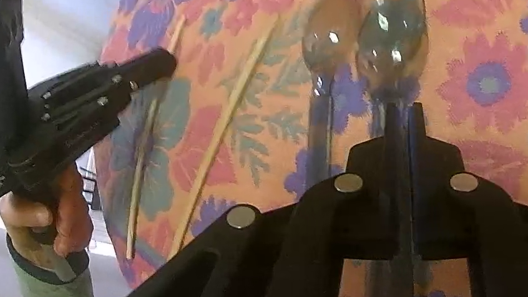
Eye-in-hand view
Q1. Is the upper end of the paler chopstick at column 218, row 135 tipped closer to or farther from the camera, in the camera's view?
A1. Closer

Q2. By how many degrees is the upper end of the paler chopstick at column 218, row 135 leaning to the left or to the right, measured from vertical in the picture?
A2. Right by 23°

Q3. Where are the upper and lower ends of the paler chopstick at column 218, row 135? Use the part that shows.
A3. column 276, row 14 and column 174, row 259

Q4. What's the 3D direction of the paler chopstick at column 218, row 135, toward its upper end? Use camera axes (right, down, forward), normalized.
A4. (0.42, -0.89, -0.20)

